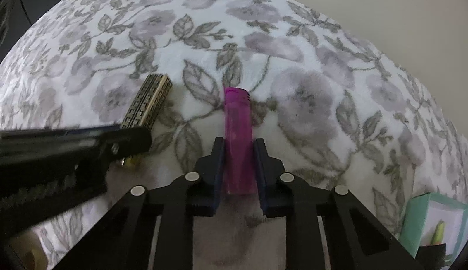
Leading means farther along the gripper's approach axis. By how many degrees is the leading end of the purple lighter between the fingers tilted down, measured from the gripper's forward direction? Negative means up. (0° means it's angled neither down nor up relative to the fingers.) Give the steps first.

Ends: upper (237, 87); lower (241, 194)
Axis, lower to upper (right, down, forward): x=-0.02, y=-0.93, z=0.36
Fingers: x=0.01, y=-0.46, z=0.89
Result: -41

